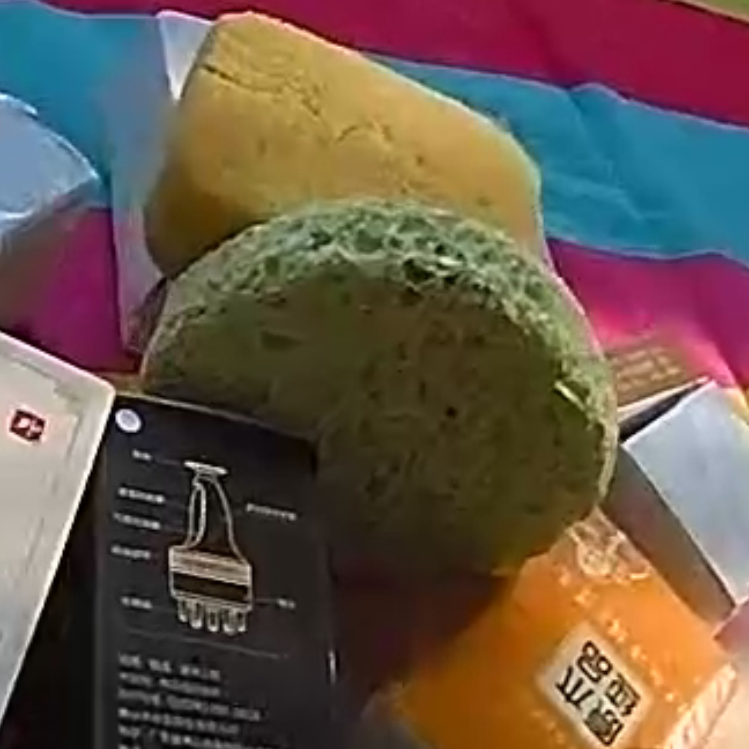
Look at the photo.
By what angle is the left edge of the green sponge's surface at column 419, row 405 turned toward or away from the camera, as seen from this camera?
5° away

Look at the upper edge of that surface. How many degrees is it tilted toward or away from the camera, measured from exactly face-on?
43° toward

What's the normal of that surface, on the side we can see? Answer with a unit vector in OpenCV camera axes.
x=-0.08, y=0.67, z=-0.74

